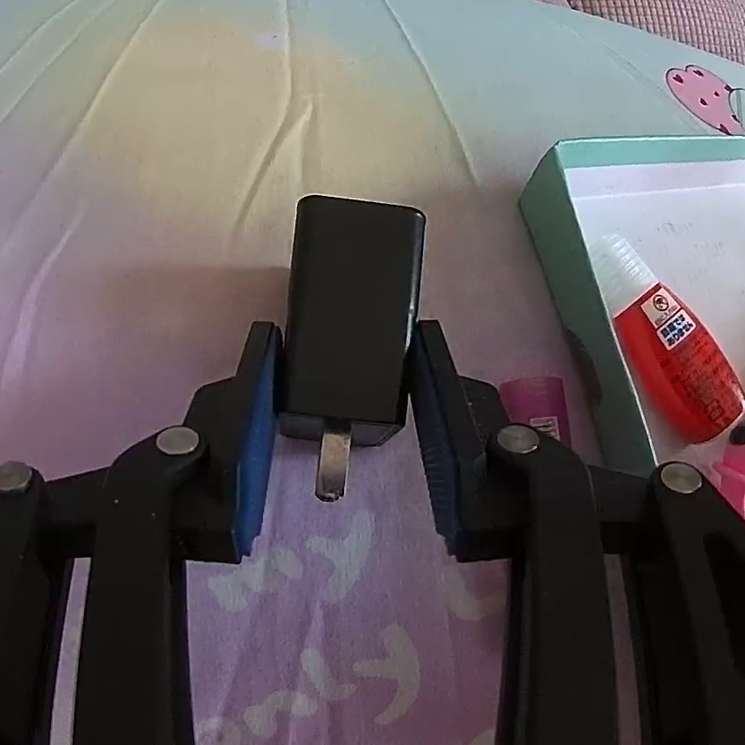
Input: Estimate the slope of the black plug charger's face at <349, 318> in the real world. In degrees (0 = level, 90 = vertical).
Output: 8 degrees
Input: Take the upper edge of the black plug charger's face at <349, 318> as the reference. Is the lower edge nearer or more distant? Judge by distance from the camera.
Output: Nearer
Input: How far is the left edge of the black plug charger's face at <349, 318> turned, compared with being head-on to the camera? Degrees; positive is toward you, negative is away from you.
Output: 8
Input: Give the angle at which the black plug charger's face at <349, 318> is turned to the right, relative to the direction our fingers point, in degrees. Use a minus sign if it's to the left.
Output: 9
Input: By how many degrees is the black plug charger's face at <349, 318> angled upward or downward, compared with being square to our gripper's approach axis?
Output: Up by 43 degrees
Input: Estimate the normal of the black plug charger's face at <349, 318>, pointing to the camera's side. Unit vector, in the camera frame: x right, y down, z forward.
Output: x=0.18, y=-0.16, z=-0.97
